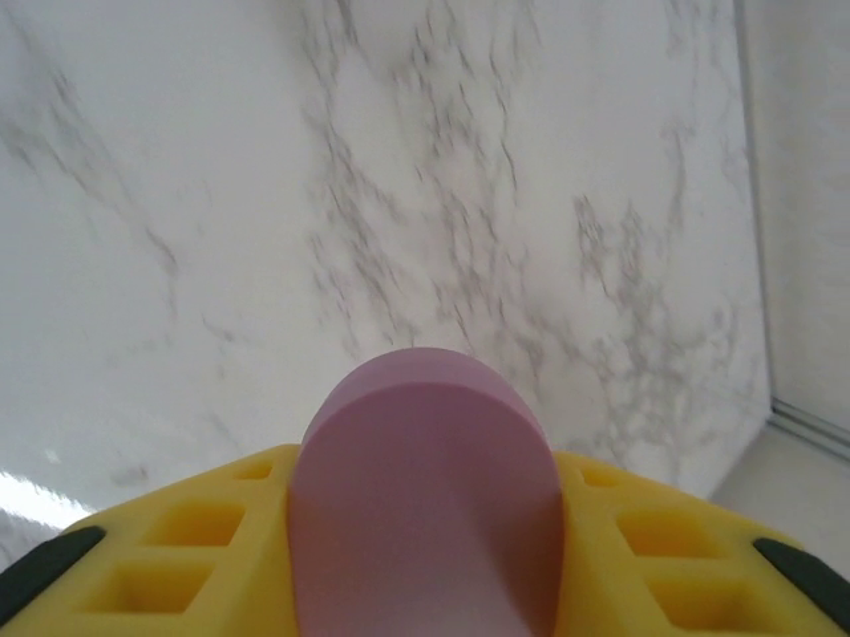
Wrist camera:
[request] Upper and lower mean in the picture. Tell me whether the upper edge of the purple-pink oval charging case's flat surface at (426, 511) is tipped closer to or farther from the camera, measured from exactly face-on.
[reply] Closer.
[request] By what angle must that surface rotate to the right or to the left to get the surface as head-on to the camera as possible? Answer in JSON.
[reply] {"turn": "left", "degrees": 4}
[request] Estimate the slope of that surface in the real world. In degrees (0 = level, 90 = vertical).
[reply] 36°.
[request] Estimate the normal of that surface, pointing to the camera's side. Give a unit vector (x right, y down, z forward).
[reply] x=0.05, y=0.11, z=-0.99
